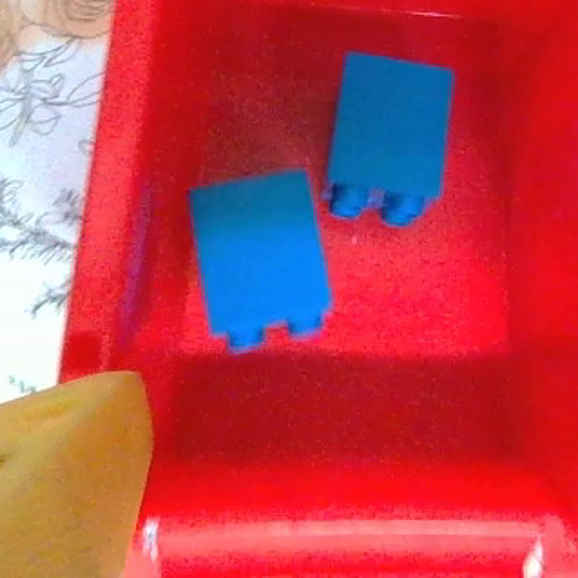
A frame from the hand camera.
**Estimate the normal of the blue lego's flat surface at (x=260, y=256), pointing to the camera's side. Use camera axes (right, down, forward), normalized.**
[0.03, -0.06, -1.00]

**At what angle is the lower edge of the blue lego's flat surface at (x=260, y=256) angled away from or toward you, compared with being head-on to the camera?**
6 degrees toward.

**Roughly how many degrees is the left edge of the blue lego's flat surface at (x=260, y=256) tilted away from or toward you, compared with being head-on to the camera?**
0 degrees.

